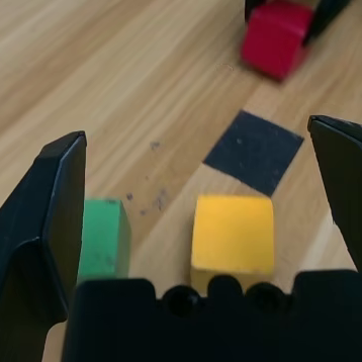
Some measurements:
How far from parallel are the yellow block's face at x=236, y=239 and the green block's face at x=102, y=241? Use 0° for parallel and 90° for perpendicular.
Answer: 0 deg
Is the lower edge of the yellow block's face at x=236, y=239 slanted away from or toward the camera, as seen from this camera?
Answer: toward the camera
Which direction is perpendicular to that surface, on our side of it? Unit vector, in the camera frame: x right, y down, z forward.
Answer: x=0.01, y=-0.52, z=-0.85
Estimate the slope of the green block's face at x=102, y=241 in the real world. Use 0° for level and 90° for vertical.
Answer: 2 deg
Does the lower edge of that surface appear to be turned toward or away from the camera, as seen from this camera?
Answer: toward the camera
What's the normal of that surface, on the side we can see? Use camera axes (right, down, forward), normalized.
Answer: x=0.01, y=-0.52, z=-0.86
